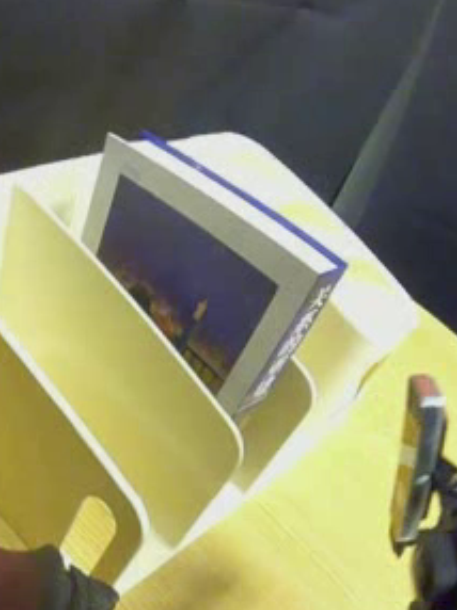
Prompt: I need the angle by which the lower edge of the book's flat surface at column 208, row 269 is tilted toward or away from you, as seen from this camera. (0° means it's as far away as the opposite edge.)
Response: 17° away from me

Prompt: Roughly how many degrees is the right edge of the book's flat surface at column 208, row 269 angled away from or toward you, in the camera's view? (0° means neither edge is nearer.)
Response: 41° toward me

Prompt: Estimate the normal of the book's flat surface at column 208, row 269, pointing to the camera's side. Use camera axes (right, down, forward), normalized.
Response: x=-0.62, y=0.25, z=-0.75

